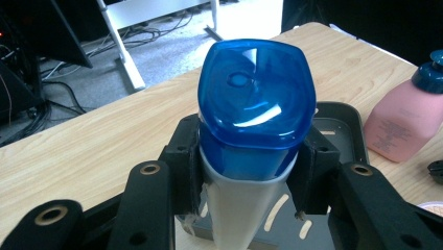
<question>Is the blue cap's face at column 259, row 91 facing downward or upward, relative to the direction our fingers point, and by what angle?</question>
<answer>39° up</answer>
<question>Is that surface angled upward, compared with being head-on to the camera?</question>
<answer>yep</answer>
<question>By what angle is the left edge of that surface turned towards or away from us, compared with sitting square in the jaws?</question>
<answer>1° away</answer>
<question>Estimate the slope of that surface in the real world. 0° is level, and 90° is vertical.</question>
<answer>20°</answer>
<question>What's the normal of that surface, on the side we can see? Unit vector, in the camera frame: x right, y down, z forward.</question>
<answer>[-0.02, -0.37, -0.93]</answer>
